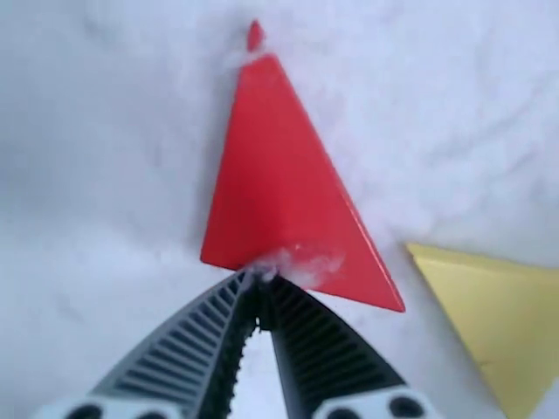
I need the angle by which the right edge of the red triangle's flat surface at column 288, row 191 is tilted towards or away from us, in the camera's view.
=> 3 degrees towards us
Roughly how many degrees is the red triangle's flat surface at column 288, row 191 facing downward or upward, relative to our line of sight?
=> 15 degrees downward
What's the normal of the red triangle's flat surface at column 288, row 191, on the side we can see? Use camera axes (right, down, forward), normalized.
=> [-0.07, 0.31, -0.95]
